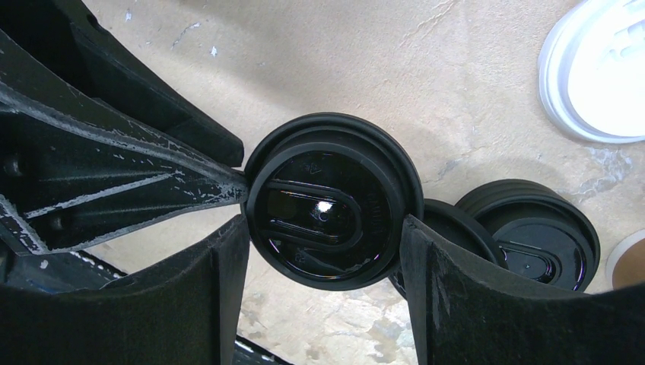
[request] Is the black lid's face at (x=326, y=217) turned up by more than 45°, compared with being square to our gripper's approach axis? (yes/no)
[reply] No
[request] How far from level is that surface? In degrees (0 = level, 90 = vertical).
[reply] 3°
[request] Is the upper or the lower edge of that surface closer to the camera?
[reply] Upper
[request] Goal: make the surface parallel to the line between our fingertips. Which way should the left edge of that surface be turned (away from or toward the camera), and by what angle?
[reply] Turn it 9° toward the camera
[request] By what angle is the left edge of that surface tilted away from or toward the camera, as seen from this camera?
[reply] 10° away
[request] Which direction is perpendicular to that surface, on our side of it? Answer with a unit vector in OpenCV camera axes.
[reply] [-0.18, 0.25, -0.95]
